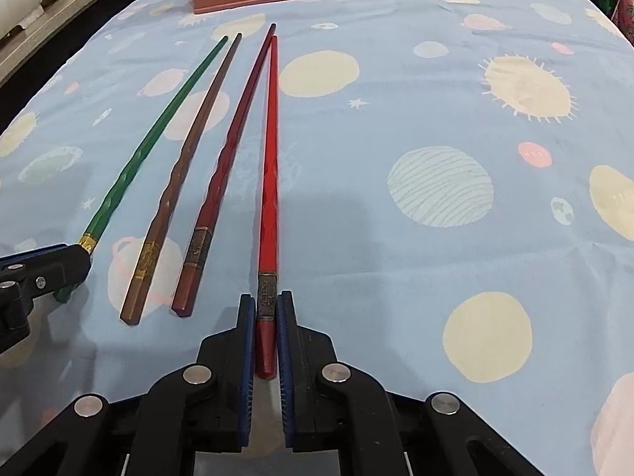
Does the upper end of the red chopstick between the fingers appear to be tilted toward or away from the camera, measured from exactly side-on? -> away from the camera
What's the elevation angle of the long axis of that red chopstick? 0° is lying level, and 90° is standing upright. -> 2°
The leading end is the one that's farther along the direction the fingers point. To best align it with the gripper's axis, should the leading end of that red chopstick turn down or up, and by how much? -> turn it down by 39°
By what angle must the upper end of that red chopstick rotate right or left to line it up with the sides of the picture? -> turn it left by 1°
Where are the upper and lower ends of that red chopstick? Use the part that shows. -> (273, 36) and (264, 379)
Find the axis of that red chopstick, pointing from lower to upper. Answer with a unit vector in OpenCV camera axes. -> [-0.06, -0.84, 0.54]
